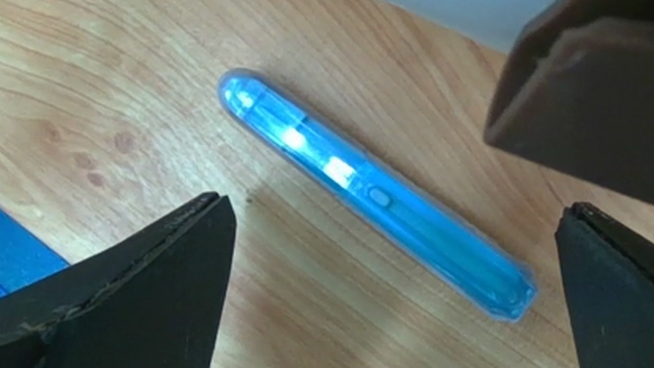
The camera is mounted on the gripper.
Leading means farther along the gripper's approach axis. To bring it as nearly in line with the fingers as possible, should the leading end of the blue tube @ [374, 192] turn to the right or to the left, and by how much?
turn it right by 56°
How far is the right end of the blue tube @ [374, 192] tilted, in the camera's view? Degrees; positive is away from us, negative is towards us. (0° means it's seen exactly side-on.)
-8
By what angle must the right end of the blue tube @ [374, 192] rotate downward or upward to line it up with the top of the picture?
turn it up by 37°
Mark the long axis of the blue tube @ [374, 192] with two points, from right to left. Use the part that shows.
[528, 307] and [221, 78]
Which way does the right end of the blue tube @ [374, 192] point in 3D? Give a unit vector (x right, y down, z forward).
(0.78, 0.59, -0.18)
